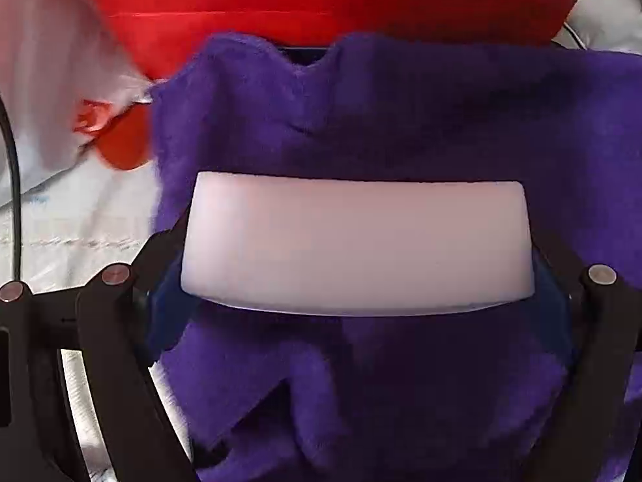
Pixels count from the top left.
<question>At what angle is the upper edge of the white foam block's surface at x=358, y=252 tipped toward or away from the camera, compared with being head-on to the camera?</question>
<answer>away from the camera by 7 deg</answer>
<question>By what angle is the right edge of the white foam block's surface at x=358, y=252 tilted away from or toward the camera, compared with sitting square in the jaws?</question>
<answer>away from the camera by 4 deg</answer>
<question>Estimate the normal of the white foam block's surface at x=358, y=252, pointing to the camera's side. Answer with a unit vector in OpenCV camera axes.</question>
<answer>[0.00, -0.15, -0.99]</answer>
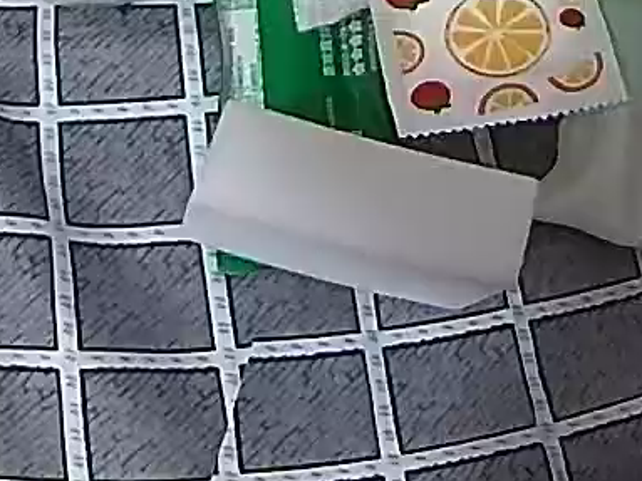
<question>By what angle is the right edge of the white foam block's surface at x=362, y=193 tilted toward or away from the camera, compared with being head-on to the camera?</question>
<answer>away from the camera by 10 deg</answer>
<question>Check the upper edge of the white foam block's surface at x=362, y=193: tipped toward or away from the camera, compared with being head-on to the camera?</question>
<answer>away from the camera</answer>
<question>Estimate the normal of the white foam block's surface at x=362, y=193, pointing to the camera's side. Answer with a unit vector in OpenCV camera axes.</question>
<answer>[0.13, -0.11, -0.99]</answer>
